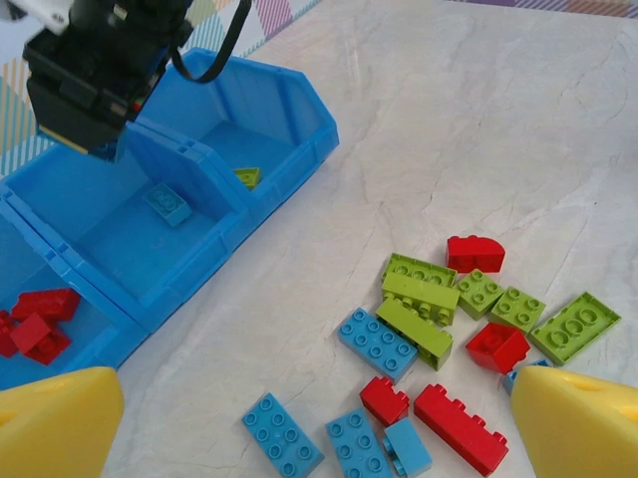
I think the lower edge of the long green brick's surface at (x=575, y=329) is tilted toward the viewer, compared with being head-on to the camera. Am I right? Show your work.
Normal (right, down, forward): x=-0.23, y=-0.63, z=-0.74
Result: Yes.
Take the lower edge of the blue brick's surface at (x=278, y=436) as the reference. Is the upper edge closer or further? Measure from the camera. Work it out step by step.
Normal (right, down, forward): x=-0.19, y=-0.59, z=-0.79
Result: Further.
